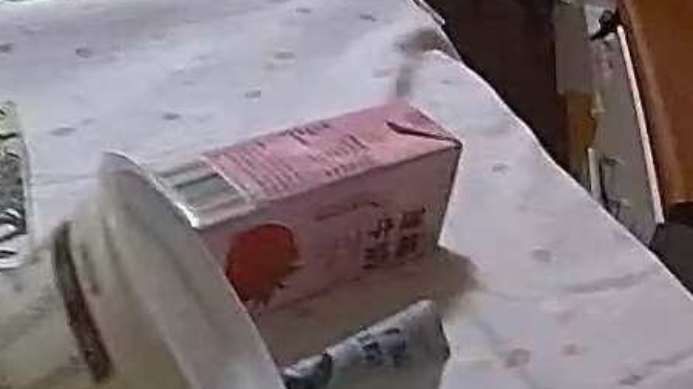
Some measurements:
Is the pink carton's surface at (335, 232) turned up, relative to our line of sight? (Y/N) N
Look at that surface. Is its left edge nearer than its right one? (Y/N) Y
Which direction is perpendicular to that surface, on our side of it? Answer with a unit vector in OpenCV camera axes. x=0.65, y=0.44, z=-0.62
